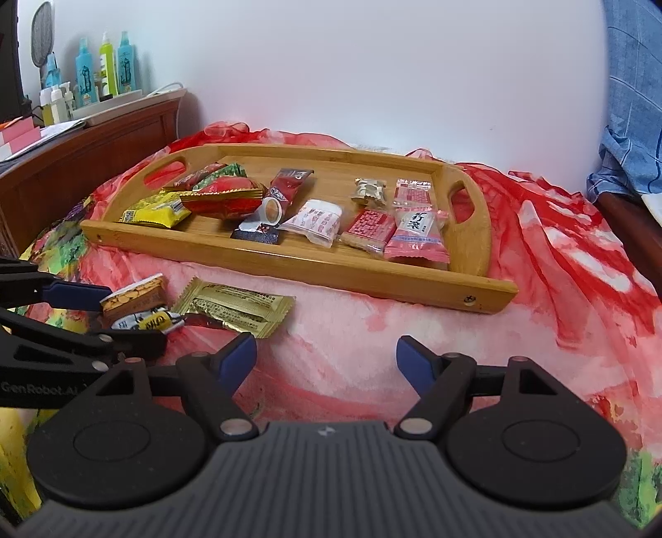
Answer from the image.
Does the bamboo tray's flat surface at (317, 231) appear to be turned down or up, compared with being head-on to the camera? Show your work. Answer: Normal (right, down, forward): x=0.05, y=-0.83, z=-0.56
Result: up
